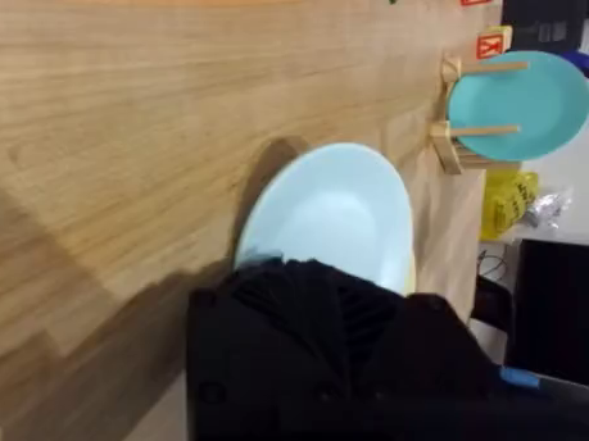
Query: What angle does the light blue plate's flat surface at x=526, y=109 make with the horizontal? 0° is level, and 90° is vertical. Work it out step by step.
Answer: Normal (right, down, forward): (-0.31, -0.22, -0.92)
Up: (0.91, 0.10, -0.40)
Result: 86°
